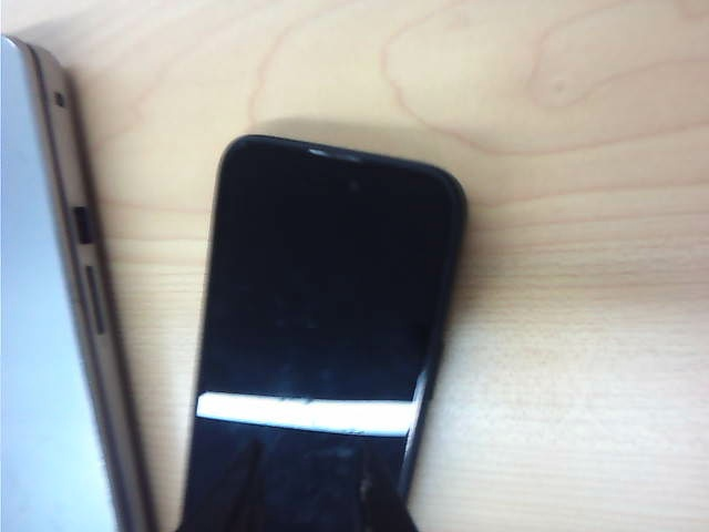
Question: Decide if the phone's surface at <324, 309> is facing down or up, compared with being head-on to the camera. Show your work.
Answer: Normal (right, down, forward): (-0.32, 0.14, -0.94)
Result: down

